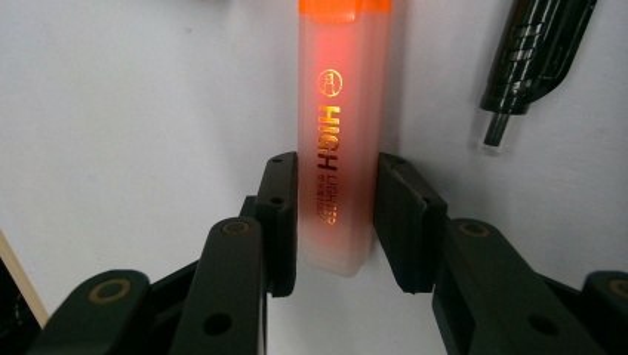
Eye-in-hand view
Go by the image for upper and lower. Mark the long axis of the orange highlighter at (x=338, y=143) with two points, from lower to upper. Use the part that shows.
(x=334, y=275) and (x=342, y=0)
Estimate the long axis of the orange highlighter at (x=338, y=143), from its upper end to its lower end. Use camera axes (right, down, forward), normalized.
(0.00, 0.94, 0.33)
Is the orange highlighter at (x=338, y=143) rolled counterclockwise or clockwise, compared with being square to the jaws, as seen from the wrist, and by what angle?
0°
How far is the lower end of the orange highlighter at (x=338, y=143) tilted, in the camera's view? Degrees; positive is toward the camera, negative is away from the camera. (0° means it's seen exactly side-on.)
-16
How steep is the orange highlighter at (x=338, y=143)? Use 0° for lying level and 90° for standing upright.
2°
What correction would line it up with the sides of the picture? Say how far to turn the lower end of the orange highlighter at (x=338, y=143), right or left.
turn it right by 2°
